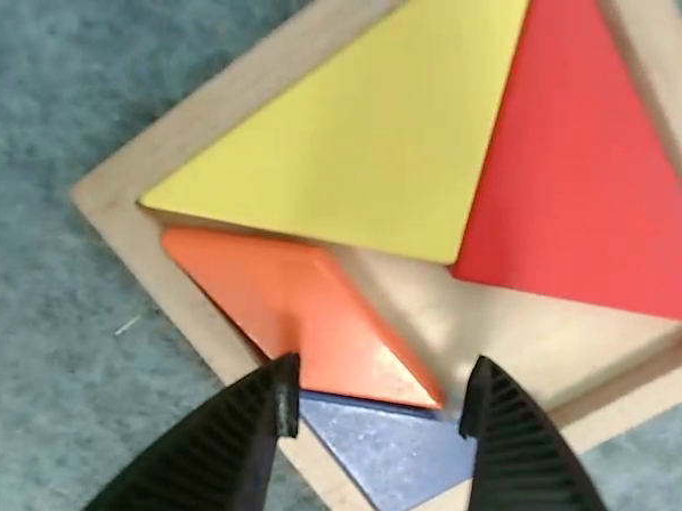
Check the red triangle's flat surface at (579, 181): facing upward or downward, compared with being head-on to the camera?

down

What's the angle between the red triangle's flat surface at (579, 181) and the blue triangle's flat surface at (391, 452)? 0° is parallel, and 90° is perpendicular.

2 degrees

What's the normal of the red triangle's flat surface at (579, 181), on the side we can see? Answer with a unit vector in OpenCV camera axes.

(0.05, 0.27, -0.96)

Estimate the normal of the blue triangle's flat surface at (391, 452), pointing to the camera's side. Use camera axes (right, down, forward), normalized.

(0.03, 0.30, -0.95)

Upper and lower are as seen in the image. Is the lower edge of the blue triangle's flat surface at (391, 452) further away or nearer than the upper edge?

further away

